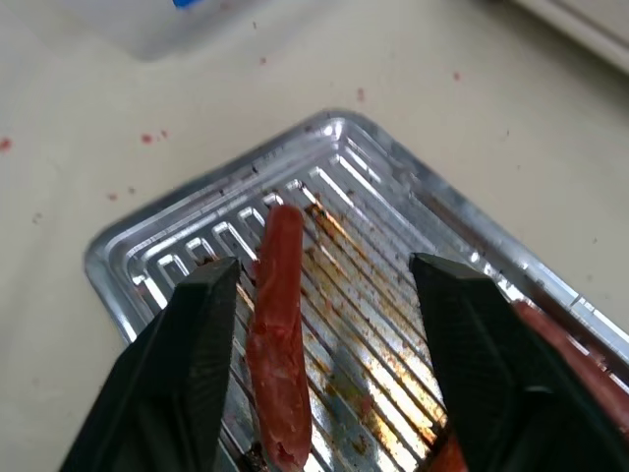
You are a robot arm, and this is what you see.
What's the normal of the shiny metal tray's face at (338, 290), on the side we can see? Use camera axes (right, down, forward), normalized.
(0.09, -0.48, -0.87)
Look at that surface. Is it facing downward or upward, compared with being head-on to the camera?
Up
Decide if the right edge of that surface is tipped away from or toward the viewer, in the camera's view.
Away
